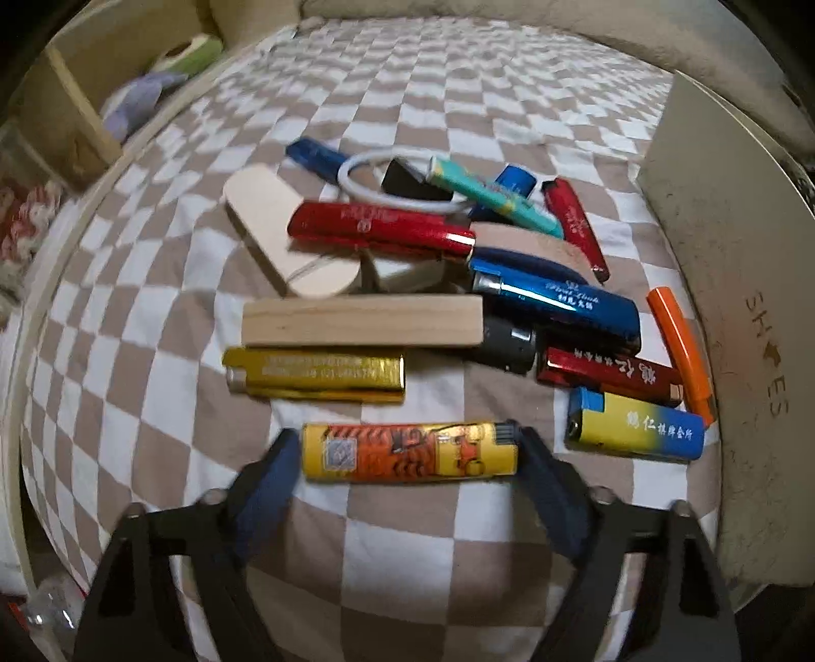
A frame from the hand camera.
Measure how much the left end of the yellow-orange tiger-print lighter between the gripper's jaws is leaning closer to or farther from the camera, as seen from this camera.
Farther by 2°.

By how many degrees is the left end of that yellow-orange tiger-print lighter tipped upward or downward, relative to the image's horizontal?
Down by 2°.

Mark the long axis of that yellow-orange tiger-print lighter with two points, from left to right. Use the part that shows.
[300, 453] and [520, 447]

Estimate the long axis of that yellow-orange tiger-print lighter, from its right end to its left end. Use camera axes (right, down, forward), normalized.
(-1.00, 0.04, 0.02)

